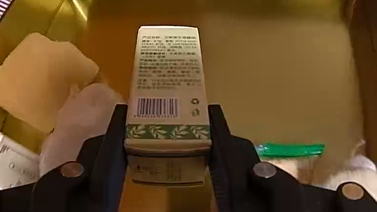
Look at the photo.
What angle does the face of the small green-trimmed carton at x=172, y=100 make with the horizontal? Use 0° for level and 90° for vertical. 19°.
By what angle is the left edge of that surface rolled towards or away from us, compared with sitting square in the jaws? Away by 1°.
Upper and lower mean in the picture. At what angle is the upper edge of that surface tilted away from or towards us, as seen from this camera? Away by 40°.
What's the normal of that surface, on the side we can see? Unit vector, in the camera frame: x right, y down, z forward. x=0.03, y=-0.62, z=-0.78
